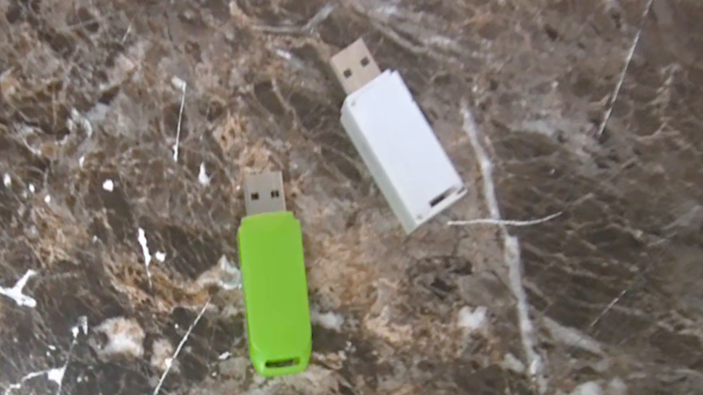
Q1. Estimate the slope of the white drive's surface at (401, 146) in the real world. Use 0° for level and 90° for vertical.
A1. 1°.

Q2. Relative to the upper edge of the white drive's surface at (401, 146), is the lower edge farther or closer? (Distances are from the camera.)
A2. Closer.

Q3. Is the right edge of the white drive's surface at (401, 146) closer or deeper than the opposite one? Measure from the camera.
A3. Deeper.

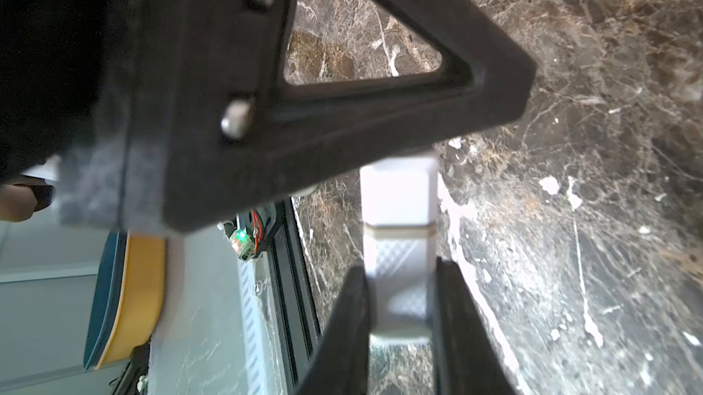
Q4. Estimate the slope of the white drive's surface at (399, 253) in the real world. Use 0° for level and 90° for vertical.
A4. 55°.

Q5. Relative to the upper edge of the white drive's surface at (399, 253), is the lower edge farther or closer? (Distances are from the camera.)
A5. Farther.

